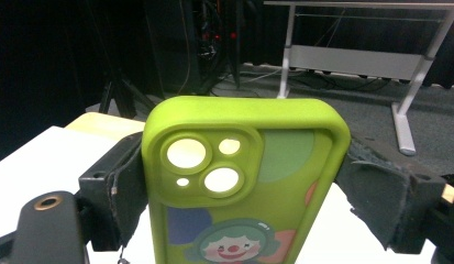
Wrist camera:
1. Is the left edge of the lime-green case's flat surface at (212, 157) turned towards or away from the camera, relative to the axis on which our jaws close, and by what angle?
7° towards the camera
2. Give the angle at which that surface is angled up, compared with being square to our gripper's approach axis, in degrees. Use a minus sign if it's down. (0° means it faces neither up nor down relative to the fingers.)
-12
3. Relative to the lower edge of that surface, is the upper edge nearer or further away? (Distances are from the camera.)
nearer
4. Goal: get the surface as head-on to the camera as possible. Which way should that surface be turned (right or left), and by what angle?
turn it 7° left
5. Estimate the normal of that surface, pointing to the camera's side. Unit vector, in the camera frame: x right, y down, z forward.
(0.15, 0.50, -0.85)
